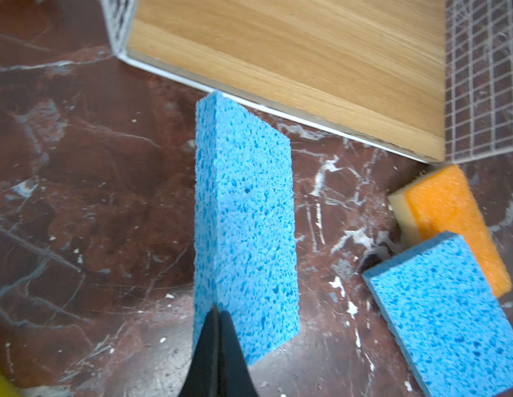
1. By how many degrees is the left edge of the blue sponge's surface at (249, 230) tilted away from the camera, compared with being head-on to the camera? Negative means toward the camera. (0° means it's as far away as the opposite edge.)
-51
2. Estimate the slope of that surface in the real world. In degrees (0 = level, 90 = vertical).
29 deg
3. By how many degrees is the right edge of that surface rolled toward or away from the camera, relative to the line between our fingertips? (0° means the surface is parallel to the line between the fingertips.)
Away by 42 deg
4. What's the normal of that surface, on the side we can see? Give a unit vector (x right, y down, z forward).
x=0.79, y=-0.12, z=-0.60
